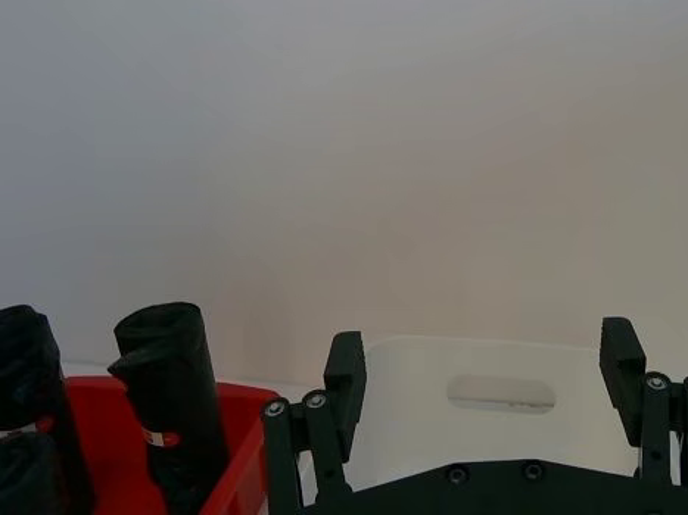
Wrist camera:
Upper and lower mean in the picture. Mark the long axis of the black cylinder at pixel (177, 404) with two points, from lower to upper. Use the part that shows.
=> (197, 513) and (158, 304)
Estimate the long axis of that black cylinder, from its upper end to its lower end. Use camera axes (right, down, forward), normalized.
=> x=0.08, y=0.90, z=0.43
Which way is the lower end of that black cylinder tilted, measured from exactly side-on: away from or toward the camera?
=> Away.
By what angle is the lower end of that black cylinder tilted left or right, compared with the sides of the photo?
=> Right by 11 degrees.
